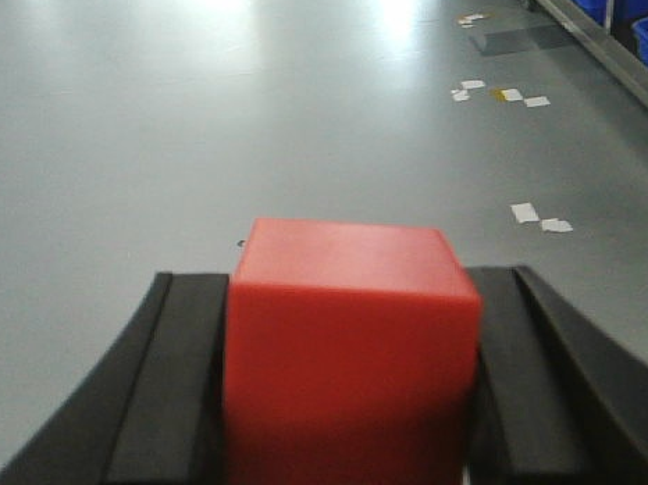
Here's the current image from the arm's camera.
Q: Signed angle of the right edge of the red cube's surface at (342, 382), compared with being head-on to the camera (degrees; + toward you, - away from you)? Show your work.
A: Normal (right, down, forward): [0.00, 0.40, -0.92]
Result: -2
